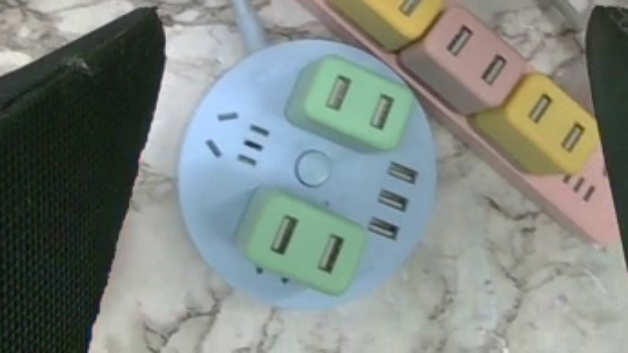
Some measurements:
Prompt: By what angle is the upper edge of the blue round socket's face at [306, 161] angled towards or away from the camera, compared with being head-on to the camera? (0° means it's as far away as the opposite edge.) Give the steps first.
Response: Normal (right, down, forward): (0.17, 0.03, -0.98)
Result: 1 degree towards

